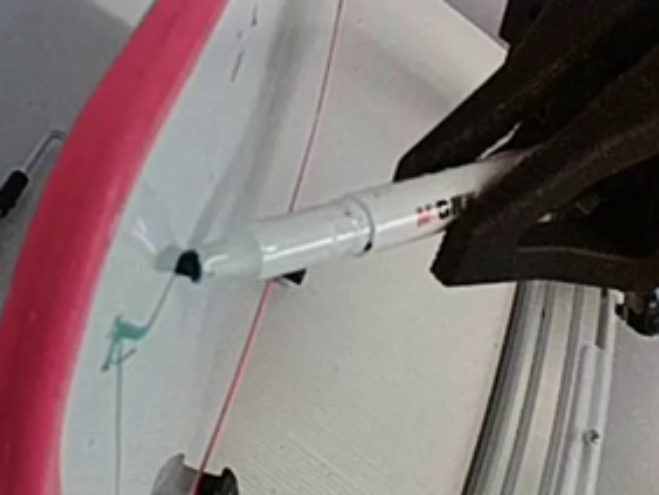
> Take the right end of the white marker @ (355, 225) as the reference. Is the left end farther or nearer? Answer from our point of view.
nearer
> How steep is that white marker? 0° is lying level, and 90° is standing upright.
9°
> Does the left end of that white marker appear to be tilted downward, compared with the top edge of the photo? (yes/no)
yes
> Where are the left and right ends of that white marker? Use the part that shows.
(178, 278) and (531, 166)
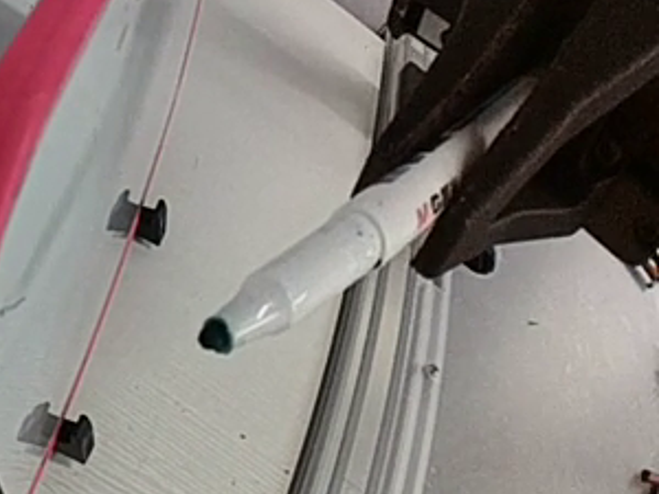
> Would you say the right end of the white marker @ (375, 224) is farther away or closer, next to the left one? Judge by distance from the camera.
farther away
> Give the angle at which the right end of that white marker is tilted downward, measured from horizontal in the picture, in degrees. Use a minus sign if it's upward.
-40
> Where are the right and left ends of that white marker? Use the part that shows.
(532, 82) and (207, 352)
